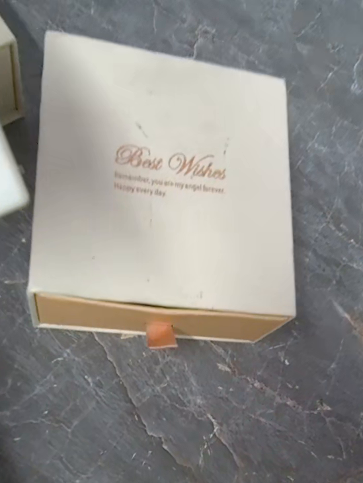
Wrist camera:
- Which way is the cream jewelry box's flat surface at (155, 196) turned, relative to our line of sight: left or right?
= right
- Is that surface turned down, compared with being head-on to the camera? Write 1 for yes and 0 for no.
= 0
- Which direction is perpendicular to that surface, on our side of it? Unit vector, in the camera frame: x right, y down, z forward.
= (0.25, -0.44, -0.86)
